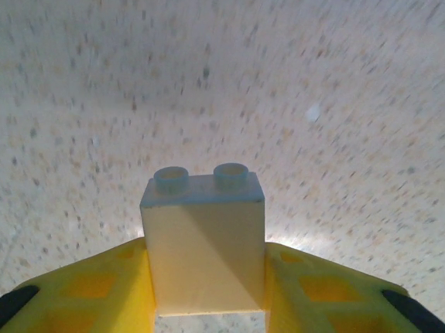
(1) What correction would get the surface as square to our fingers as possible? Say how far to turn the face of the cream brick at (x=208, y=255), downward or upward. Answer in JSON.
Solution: {"turn": "down", "degrees": 11}
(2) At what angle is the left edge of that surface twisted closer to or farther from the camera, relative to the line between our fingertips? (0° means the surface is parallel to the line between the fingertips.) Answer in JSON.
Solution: {"direction": "closer", "degrees": 1}
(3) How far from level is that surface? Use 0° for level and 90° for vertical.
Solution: 7°
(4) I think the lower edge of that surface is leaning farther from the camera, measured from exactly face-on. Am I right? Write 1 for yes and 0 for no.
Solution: 1
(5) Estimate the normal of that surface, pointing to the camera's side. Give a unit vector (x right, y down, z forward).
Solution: [0.05, 0.34, -0.94]
